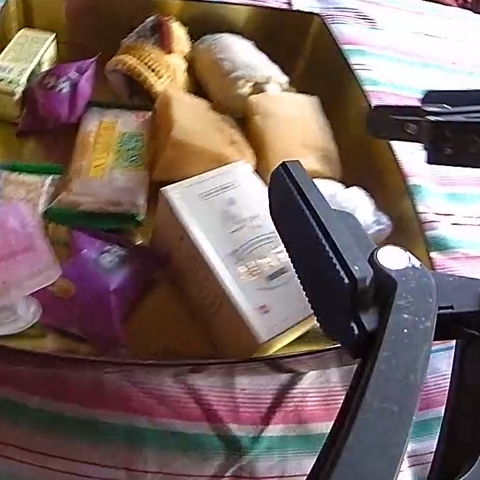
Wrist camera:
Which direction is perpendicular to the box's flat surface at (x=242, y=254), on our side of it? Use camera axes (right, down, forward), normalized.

x=0.21, y=-0.50, z=-0.84

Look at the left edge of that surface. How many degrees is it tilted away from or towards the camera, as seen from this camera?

14° towards

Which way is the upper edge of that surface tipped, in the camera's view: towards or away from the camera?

away

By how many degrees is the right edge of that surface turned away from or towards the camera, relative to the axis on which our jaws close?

1° away

